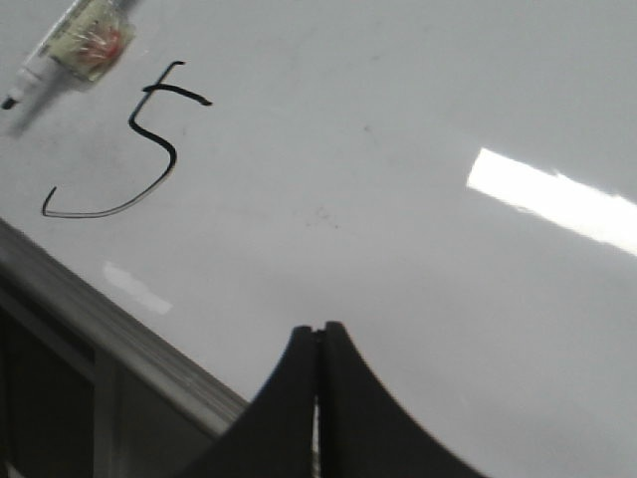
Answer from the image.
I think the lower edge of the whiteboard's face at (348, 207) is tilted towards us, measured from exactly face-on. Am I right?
Yes
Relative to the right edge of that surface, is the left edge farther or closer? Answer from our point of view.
Farther
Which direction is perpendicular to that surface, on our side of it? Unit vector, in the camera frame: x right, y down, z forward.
[-0.22, -0.28, -0.94]
